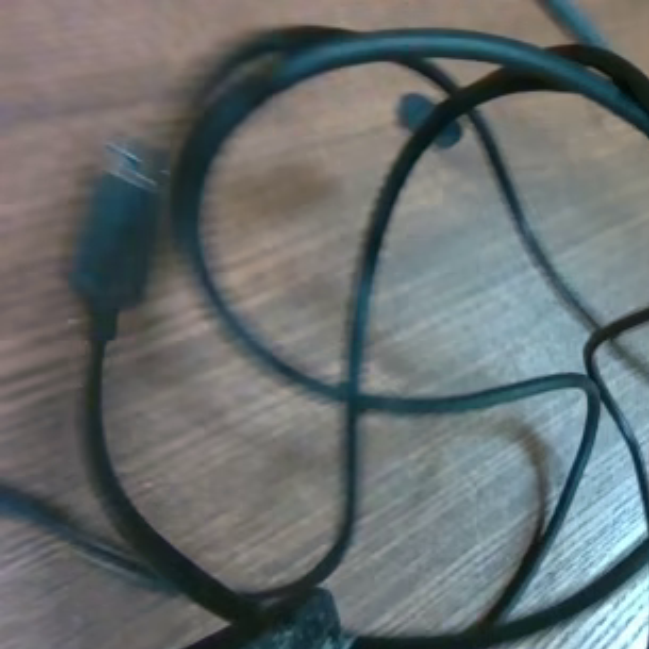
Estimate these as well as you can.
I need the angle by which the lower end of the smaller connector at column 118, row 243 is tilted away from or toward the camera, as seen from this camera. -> 17 degrees toward the camera.
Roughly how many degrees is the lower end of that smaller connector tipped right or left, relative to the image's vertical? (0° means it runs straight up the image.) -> 12 degrees left.
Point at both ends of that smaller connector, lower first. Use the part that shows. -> column 97, row 338 and column 138, row 146
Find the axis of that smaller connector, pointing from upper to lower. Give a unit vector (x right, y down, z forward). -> [-0.14, 0.96, -0.24]
